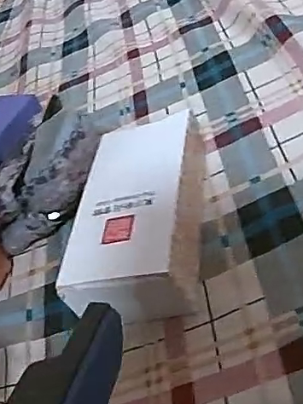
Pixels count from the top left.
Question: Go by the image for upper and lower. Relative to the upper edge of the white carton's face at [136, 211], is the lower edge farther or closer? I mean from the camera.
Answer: Closer

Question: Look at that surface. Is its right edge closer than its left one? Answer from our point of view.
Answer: Yes

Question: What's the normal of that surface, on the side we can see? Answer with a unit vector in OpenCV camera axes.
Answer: (-0.42, -0.64, -0.64)

